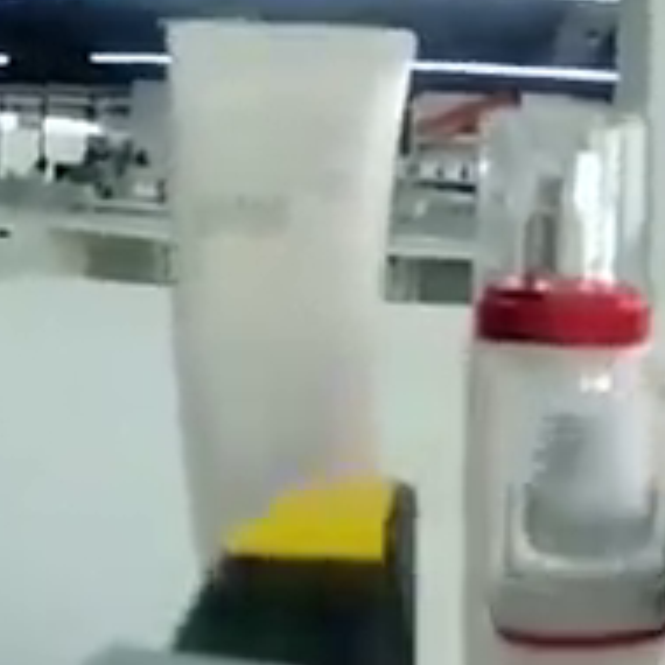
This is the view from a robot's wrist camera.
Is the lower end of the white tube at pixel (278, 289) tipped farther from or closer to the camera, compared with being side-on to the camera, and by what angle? Farther by 6 deg
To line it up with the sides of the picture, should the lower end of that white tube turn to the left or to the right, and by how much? Turn it right by 2 deg
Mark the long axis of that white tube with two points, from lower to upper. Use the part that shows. (282, 557) and (297, 21)
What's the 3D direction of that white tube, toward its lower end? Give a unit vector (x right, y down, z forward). (-0.03, 0.99, 0.15)
